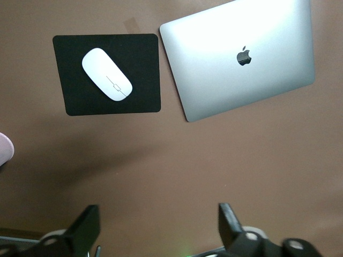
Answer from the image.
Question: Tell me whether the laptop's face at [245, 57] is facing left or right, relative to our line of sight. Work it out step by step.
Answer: Normal (right, down, forward): (0.08, 0.32, -0.95)
Result: right

